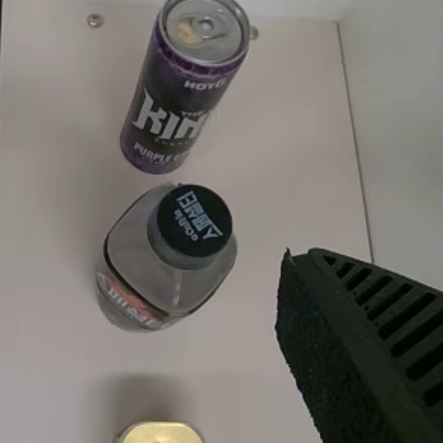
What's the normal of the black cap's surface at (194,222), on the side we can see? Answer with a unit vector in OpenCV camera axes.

x=0.27, y=-0.31, z=-0.91

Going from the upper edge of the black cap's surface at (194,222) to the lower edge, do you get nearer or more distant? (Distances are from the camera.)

nearer

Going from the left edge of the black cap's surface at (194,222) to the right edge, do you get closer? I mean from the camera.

no

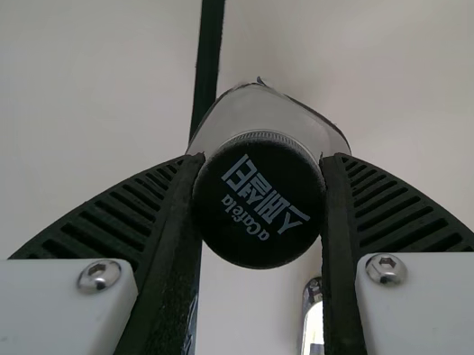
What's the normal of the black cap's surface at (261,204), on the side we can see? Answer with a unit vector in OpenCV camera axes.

x=-0.13, y=0.32, z=-0.94

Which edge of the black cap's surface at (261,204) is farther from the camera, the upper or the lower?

lower

